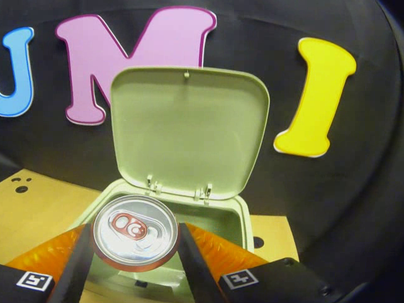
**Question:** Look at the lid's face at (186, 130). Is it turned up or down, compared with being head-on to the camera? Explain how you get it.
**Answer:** Normal (right, down, forward): (-0.08, 0.46, -0.88)
Result: down

